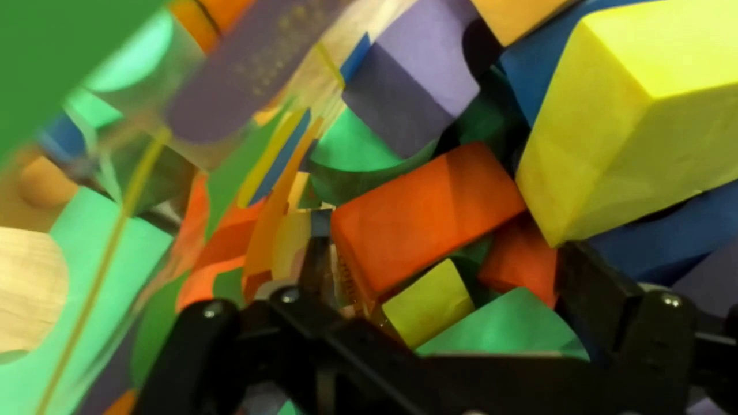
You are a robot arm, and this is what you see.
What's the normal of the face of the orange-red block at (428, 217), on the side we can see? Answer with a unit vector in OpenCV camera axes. [-0.04, -0.32, -0.95]
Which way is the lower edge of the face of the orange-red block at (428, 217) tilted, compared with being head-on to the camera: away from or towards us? Towards.
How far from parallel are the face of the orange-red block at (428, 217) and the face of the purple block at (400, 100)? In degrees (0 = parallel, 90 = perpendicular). 57°.
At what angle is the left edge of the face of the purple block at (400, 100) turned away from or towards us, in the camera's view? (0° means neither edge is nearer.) Away by 26°.
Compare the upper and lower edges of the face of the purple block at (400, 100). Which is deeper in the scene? Lower.
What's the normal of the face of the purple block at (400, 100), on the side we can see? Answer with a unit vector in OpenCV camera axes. [-0.48, 0.49, -0.73]
